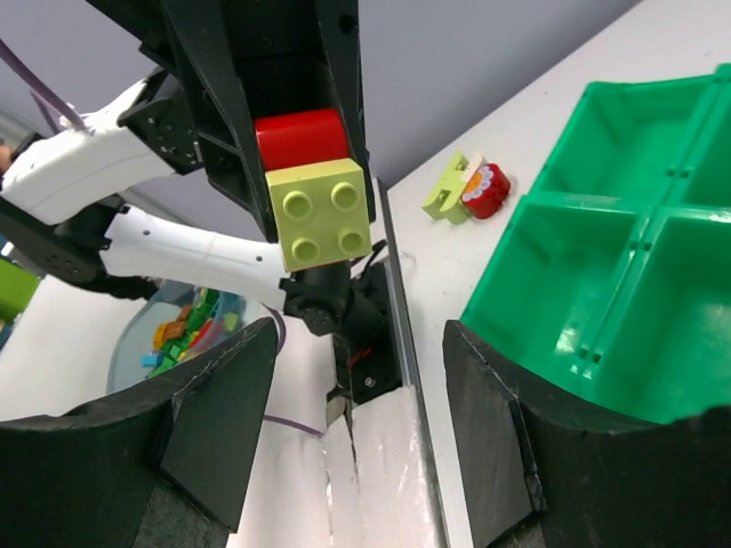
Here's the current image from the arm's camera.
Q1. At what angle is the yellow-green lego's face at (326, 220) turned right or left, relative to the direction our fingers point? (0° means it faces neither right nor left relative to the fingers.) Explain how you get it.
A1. Normal (right, down, forward): x=0.24, y=0.36, z=-0.90
Fingers: x=0.02, y=-0.77, z=0.64
Result: right by 18°

